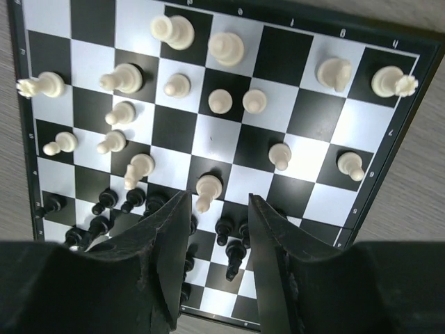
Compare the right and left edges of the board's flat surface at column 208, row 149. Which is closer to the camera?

the right edge

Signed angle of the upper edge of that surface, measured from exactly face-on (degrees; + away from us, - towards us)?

-19

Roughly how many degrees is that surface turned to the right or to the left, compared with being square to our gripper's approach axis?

to the left by 8 degrees

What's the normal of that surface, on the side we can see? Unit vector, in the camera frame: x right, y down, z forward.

[-0.13, 0.38, -0.91]

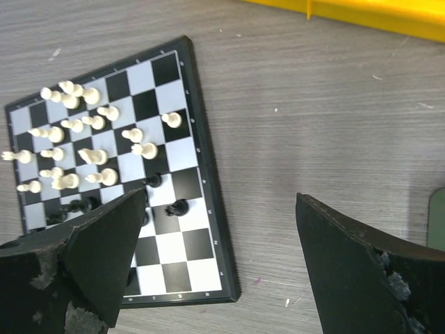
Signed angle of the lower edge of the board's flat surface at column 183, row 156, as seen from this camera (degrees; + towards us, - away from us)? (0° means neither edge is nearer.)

3

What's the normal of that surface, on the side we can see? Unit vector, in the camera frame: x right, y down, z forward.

[-0.30, -0.01, -0.96]

